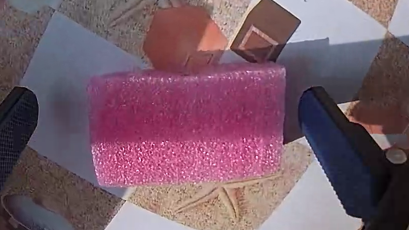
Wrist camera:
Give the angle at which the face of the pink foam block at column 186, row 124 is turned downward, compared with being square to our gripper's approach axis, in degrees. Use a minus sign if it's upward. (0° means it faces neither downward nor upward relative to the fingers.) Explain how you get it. Normal (right, down, forward): [0.07, 0.33, -0.94]
Fingers: [-0.12, -0.59, 0.80]
Result: -17
